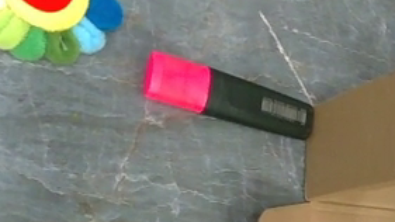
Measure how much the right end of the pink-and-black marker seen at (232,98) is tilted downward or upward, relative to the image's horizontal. Down by 17 deg
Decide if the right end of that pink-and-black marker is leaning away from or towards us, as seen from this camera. Away
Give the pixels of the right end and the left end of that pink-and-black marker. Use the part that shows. (313,124) and (145,72)
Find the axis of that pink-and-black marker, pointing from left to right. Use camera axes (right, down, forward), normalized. (0.90, 0.24, 0.35)
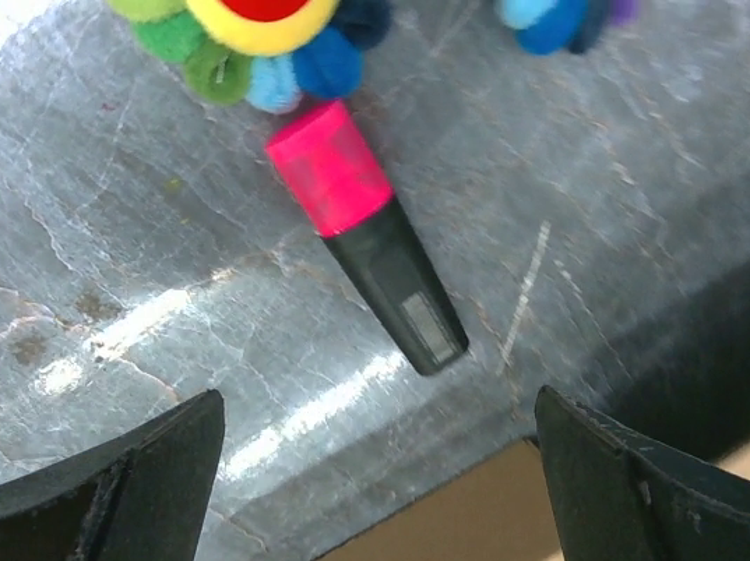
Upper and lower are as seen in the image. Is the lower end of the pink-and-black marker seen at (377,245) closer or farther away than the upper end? Farther away
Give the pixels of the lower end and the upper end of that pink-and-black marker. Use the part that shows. (449,364) and (299,118)
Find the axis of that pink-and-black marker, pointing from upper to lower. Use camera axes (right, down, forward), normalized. (0.46, 0.72, 0.52)
